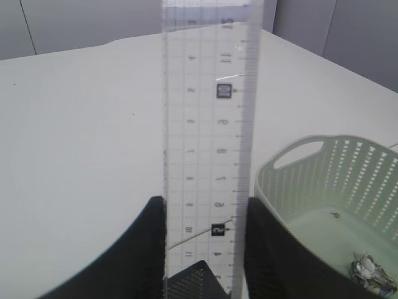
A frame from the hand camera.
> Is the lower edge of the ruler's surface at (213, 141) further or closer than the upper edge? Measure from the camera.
Further
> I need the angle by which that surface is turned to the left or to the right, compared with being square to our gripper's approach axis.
Left by 1 deg
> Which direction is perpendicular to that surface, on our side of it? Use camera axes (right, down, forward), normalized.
[-0.02, 0.27, -0.96]
